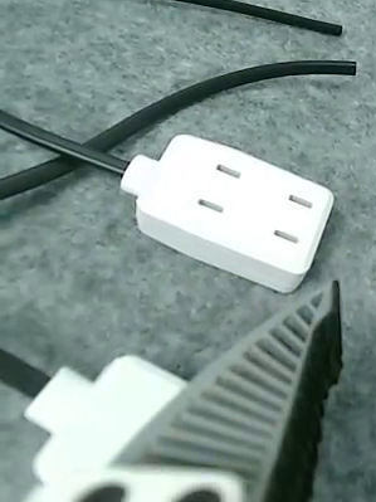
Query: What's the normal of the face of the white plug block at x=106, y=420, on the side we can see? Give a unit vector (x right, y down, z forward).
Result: x=0.01, y=-0.38, z=-0.92
